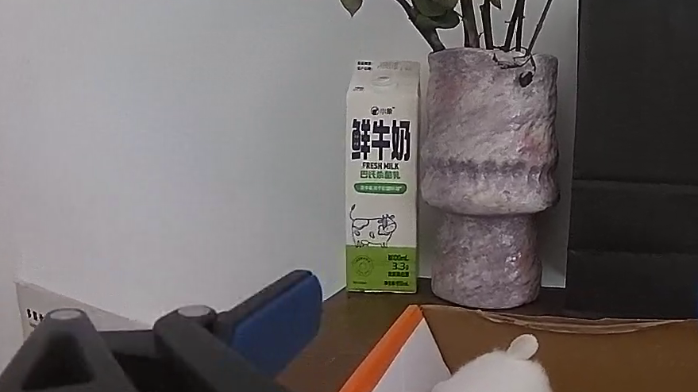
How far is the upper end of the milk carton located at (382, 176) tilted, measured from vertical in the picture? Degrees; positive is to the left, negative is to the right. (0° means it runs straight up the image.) -1
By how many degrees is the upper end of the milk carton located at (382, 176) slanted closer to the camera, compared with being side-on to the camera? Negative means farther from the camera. 5
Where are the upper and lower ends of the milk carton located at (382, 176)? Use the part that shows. (385, 60) and (382, 292)
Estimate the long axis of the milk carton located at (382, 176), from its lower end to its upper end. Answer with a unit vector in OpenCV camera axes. [0.01, -0.99, -0.12]
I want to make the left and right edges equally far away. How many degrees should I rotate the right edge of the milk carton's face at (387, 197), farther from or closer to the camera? Turn it farther from the camera by 7°
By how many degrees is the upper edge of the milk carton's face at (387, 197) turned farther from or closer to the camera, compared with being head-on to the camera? Closer by 7°
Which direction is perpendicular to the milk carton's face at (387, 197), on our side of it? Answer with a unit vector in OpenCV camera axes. [-0.19, 0.12, -0.97]
